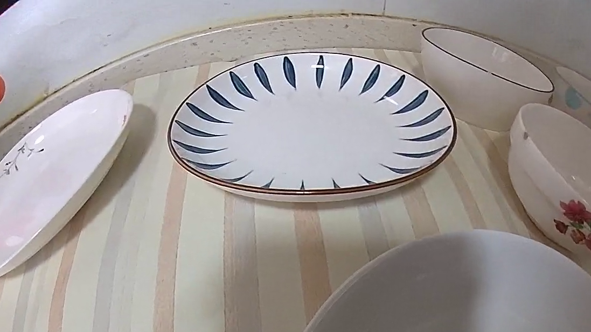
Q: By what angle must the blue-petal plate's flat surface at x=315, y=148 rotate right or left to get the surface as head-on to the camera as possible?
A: Turn it 1 degree right
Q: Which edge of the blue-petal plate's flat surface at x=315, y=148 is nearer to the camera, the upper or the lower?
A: Lower
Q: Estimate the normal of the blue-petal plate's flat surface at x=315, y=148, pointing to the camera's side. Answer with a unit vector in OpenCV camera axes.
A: [-0.07, -0.73, -0.68]
